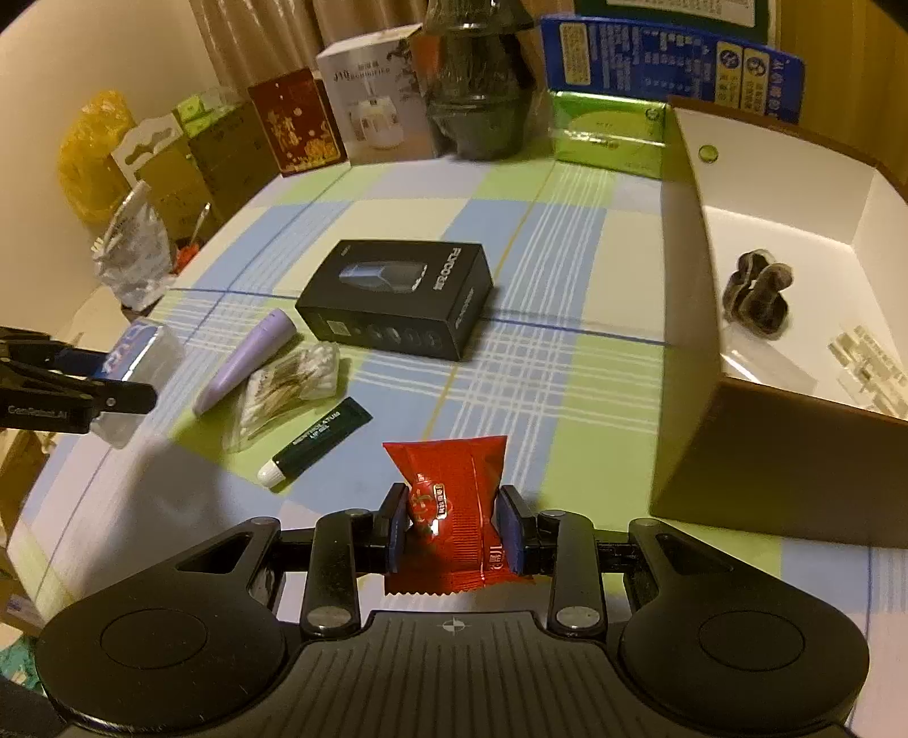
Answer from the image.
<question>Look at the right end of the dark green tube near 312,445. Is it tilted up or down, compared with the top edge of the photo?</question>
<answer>up</answer>
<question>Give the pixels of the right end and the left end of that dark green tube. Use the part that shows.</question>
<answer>362,404 and 263,487</answer>
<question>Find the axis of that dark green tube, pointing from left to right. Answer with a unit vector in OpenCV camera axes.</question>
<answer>x=0.69, y=-0.58, z=0.43</answer>
